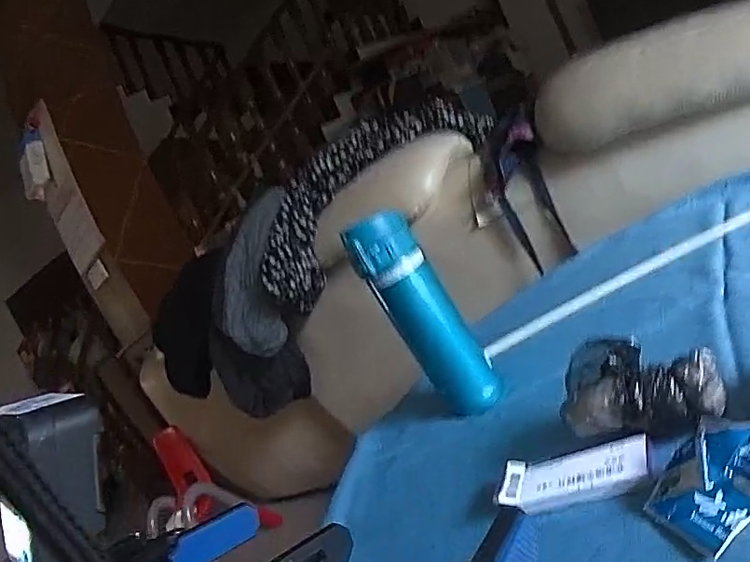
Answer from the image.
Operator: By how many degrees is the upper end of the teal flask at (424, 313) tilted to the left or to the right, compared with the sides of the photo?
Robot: Left by 31°.
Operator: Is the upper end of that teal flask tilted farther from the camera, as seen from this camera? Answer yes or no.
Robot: No.
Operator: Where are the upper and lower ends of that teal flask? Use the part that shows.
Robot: (368, 214) and (485, 411)
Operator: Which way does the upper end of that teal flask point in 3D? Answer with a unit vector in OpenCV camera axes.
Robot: (-0.52, -0.83, -0.20)
